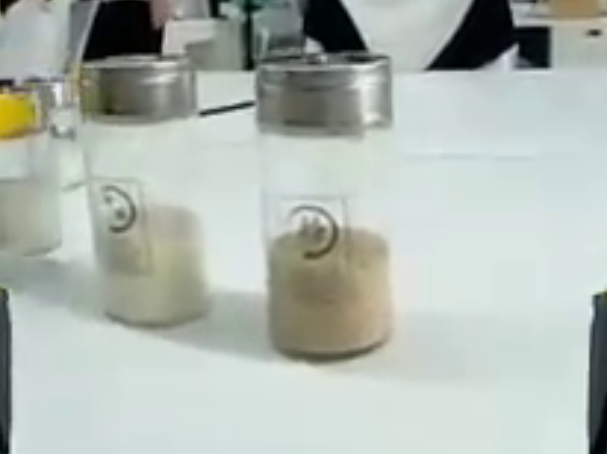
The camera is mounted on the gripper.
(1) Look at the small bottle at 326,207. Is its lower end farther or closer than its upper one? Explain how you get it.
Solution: Ends: lower 329,357; upper 321,55
Axis, upper to lower (right, down, forward): x=0.03, y=0.93, z=0.37
Result: Farther
